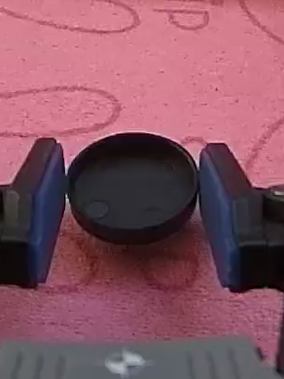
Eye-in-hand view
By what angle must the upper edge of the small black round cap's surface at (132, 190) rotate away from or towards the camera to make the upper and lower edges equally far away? turn it 1 degree away from the camera
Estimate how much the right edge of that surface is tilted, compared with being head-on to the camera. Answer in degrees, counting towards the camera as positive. 4
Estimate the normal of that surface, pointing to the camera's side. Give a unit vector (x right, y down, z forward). [-0.05, 0.01, -1.00]
